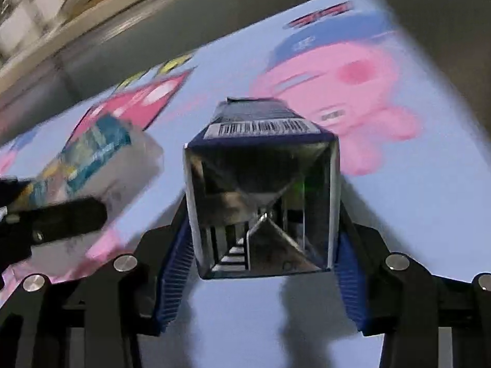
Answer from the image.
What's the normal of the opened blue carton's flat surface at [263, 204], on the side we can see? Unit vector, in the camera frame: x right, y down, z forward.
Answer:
x=-0.02, y=0.26, z=-0.96
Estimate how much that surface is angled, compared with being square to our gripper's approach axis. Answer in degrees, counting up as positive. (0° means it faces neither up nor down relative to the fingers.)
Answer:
10
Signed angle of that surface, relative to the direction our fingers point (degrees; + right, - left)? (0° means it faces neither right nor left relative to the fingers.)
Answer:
1
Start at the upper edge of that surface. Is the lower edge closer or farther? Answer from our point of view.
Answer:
farther
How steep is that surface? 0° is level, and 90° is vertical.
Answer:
58°
